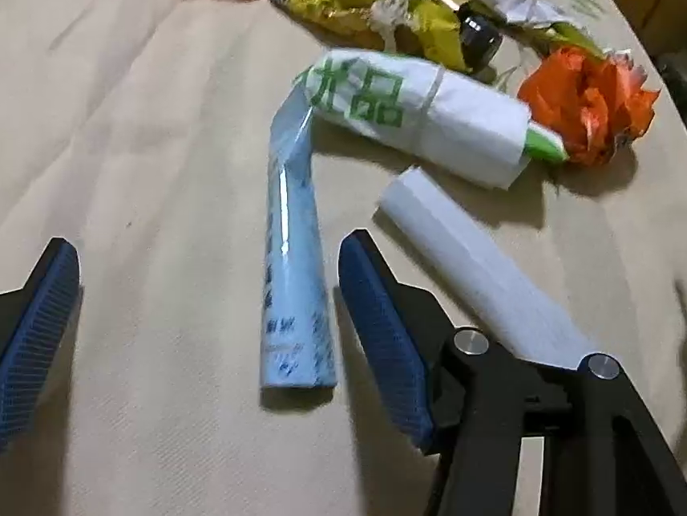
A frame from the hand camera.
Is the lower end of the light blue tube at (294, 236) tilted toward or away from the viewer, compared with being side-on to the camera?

Toward

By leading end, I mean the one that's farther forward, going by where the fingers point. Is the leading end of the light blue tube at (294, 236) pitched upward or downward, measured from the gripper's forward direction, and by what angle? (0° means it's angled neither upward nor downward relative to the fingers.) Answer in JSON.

{"direction": "up", "degrees": 32}

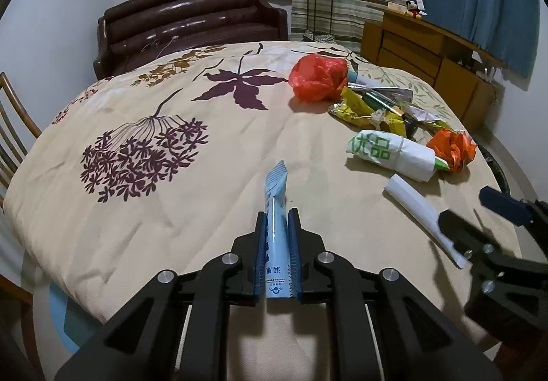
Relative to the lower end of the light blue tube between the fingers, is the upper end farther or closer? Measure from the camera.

Farther

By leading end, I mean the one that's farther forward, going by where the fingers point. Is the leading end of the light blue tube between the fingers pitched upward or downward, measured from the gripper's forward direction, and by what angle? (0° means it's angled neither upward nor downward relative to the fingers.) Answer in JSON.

{"direction": "up", "degrees": 18}

